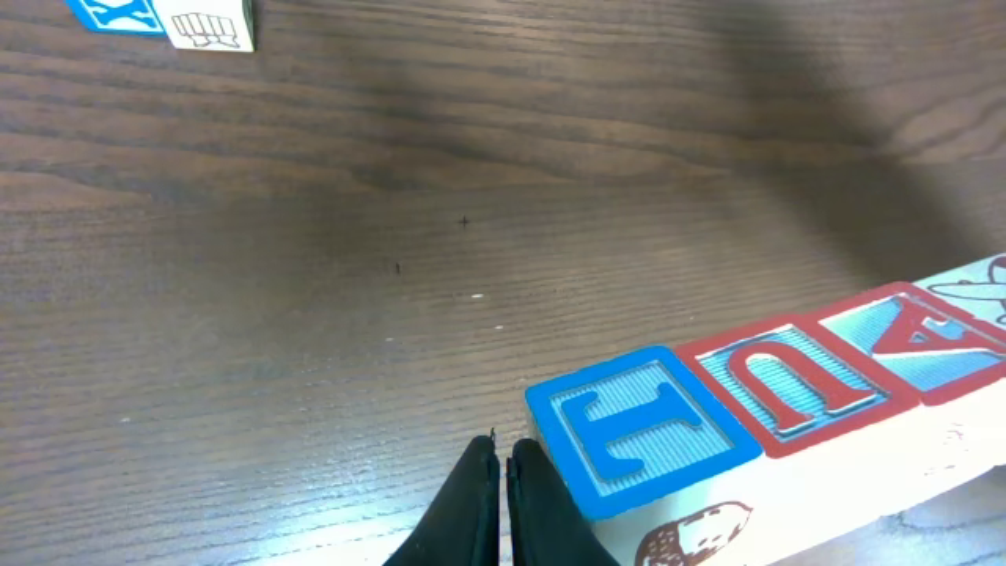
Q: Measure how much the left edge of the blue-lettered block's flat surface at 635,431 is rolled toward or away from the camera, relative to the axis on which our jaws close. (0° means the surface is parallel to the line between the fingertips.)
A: away from the camera by 6°
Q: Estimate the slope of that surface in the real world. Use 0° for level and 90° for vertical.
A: 51°
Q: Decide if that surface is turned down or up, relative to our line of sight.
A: up
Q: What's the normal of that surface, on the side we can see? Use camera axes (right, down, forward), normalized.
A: [-0.11, -0.81, -0.58]
